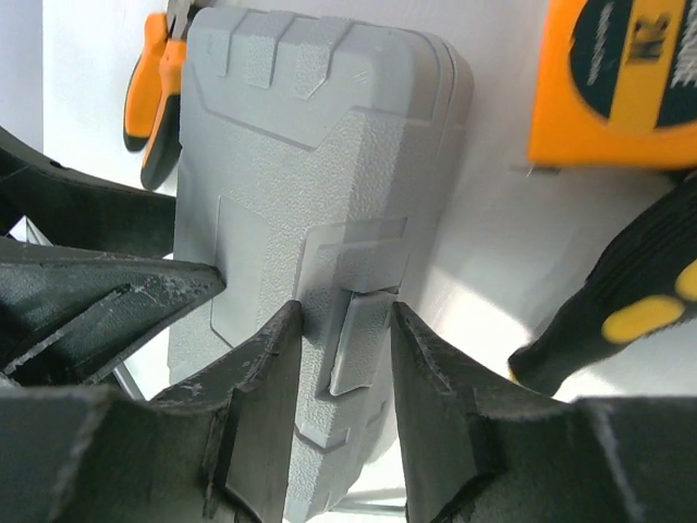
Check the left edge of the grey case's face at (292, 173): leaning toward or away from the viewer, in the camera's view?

Away.

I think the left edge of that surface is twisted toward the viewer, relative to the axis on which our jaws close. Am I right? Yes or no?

No.

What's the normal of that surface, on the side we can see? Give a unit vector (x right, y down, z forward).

x=-0.64, y=0.20, z=-0.74

